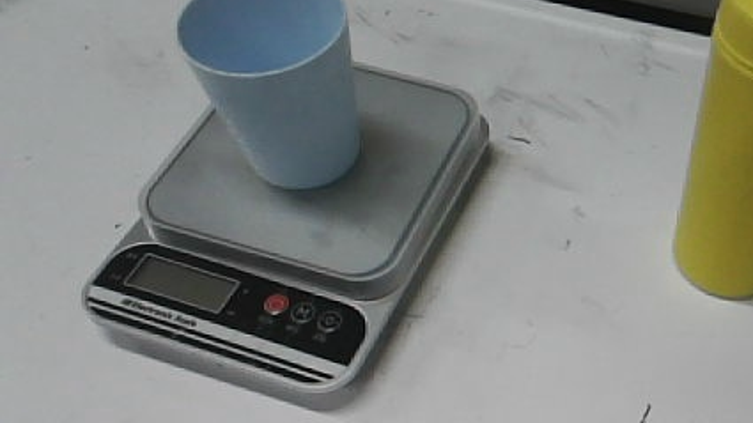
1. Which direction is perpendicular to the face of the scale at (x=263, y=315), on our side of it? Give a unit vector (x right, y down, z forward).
[-0.19, -0.59, -0.78]
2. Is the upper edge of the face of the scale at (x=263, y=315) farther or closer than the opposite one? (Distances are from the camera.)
farther
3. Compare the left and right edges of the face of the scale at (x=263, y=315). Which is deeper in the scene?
left
